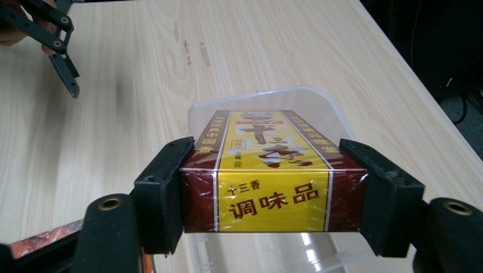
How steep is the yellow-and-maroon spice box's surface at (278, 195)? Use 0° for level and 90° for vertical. 42 degrees
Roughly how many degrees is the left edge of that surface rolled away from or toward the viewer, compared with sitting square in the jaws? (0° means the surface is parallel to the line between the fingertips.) 0 degrees
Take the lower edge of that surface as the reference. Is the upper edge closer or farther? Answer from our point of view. closer
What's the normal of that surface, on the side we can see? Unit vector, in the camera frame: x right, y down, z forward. x=0.01, y=0.21, z=-0.98
